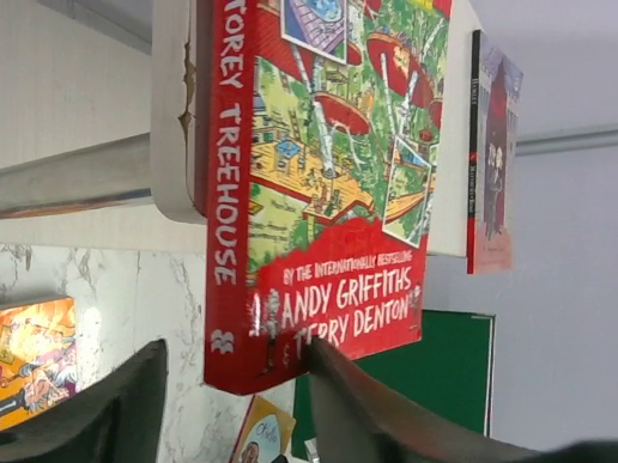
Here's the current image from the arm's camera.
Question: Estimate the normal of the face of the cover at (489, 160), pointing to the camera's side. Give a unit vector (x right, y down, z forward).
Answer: (0.83, -0.01, -0.56)

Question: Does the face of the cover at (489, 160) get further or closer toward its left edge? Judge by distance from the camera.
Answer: Closer

